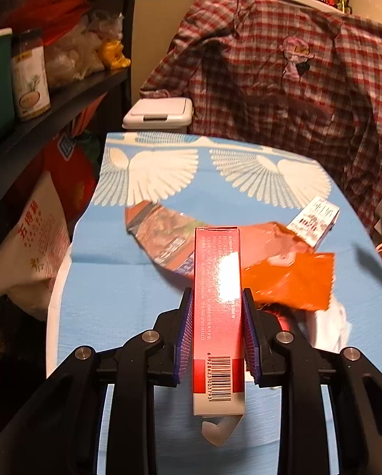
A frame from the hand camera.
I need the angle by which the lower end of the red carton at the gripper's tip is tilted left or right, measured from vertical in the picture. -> 0 degrees
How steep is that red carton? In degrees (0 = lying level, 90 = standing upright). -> 15 degrees
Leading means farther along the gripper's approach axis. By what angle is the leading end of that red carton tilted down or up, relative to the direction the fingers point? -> 50 degrees up
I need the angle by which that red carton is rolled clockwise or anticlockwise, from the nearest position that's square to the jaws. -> 0 degrees
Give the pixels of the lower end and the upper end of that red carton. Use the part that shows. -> (217, 416) and (217, 227)
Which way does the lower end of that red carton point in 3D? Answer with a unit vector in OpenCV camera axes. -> x=-0.05, y=0.90, z=-0.42
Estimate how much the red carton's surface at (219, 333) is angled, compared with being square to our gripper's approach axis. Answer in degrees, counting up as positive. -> 40
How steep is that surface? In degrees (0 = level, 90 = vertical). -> 16 degrees
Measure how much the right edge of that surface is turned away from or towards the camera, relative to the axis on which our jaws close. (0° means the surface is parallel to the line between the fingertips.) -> 1 degree away from the camera
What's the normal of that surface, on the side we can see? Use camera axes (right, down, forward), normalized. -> x=-0.09, y=-0.43, z=-0.90
